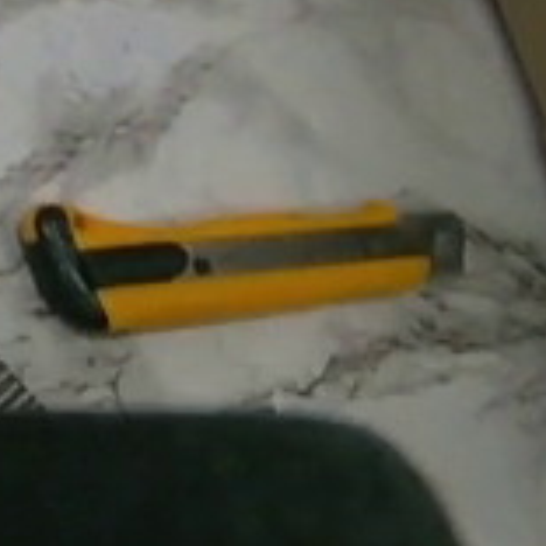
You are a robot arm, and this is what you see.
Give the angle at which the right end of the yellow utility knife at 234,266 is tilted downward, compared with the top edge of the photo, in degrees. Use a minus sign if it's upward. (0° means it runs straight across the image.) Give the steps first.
Ends: right 467,246; left 27,284
Result: -5
